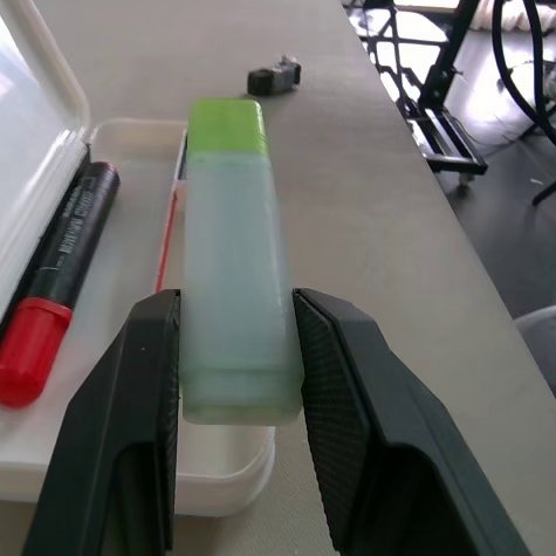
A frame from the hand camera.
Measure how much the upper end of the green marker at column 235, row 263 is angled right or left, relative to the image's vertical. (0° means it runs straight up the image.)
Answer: 3° left
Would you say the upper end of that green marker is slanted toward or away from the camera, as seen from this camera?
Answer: away
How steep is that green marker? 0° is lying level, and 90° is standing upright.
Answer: 6°
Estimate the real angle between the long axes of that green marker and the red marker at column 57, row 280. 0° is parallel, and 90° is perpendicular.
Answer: 6°
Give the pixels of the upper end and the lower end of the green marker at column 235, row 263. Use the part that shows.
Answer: column 225, row 97 and column 244, row 426
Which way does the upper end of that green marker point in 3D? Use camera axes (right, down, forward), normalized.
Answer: [-0.10, -0.76, 0.64]
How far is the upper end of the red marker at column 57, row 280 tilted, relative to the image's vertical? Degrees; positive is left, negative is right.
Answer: -22
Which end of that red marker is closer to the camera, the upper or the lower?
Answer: lower
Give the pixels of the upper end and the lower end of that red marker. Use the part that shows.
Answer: column 105, row 162 and column 6, row 405
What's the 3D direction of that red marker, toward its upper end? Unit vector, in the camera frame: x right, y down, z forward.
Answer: [-0.04, -0.71, 0.70]
